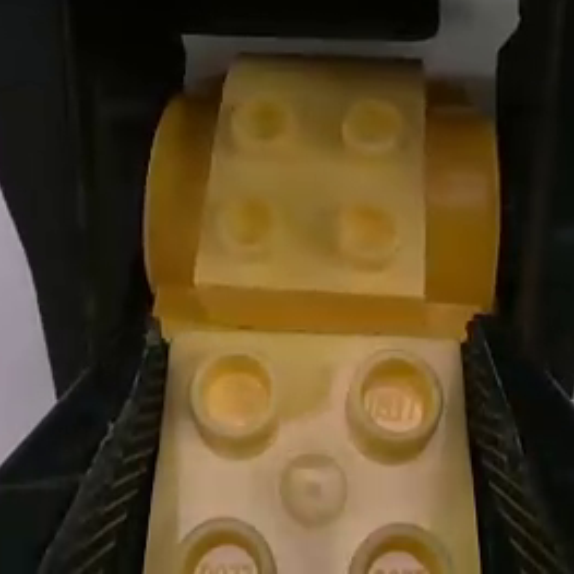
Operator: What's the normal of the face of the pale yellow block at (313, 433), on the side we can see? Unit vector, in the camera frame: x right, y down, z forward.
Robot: x=-0.03, y=-0.34, z=-0.94
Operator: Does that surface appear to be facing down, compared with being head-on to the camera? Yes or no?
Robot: no
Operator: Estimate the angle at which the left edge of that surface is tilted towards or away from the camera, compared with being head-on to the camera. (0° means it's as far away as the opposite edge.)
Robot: 0°
